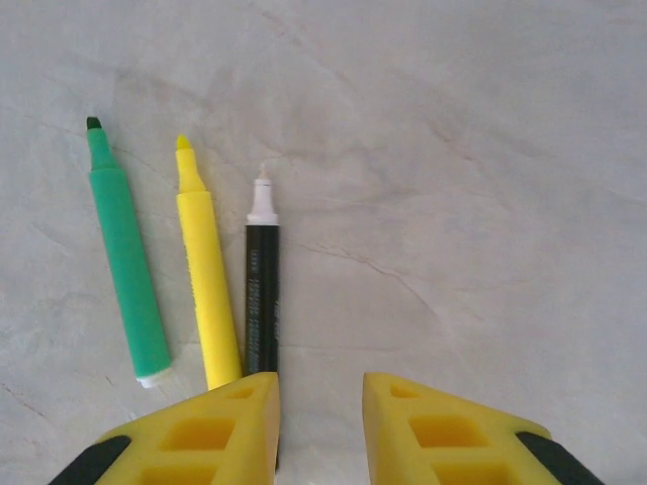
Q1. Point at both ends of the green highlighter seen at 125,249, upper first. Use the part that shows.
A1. 93,117 and 156,375

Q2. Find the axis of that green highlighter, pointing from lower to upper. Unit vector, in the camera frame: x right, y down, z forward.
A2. [-0.25, -0.97, 0.03]

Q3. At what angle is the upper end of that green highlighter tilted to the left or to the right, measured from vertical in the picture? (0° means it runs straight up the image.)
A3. 14 degrees left

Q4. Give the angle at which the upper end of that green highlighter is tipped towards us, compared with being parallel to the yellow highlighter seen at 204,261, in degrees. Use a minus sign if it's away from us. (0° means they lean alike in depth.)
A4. -2

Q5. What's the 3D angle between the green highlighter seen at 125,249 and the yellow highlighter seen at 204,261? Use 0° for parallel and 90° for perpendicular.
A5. 4 degrees

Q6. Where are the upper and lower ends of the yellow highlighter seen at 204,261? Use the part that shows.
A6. 182,135 and 227,385

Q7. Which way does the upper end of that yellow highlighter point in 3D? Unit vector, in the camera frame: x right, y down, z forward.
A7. [-0.19, -0.98, 0.03]

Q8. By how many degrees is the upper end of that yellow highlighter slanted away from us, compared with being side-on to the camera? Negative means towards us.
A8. 3

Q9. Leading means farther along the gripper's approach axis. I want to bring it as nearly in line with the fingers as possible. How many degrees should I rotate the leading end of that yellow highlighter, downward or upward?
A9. turn it 62 degrees down

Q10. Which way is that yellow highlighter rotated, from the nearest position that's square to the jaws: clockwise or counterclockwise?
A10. CCW

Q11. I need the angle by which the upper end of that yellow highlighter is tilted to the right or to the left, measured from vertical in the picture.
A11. 10 degrees left

